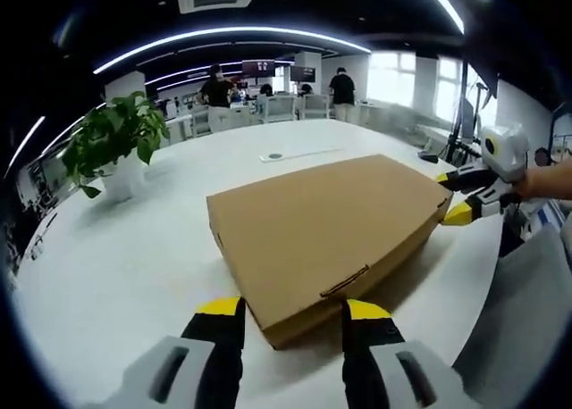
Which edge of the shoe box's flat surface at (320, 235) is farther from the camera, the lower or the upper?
The upper edge

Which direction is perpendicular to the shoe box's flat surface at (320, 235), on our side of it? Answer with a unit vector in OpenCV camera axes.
[-0.05, -0.82, -0.57]

